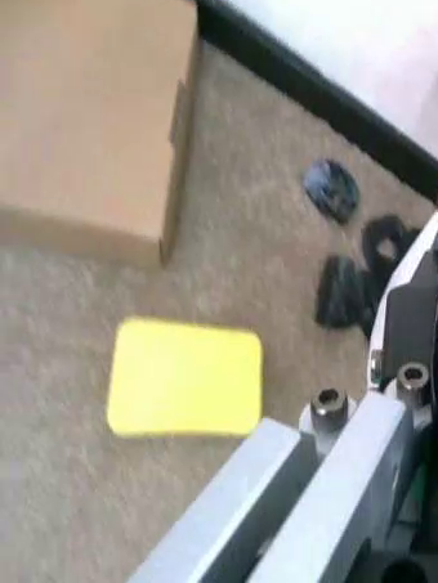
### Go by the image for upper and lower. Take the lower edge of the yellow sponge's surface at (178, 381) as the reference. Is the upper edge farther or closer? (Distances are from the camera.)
Farther.

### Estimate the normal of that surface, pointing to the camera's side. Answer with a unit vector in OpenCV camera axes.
(0.11, -0.29, -0.95)

